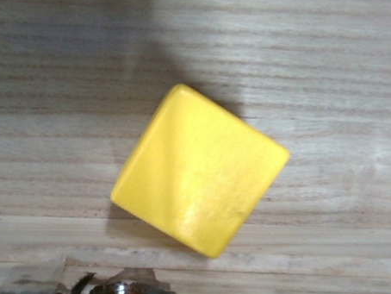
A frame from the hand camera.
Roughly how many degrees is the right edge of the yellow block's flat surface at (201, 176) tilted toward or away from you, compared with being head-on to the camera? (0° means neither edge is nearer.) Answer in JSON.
{"direction": "away", "degrees": 9}
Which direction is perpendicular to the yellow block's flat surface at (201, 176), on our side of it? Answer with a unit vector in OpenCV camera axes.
x=0.14, y=0.07, z=-0.99
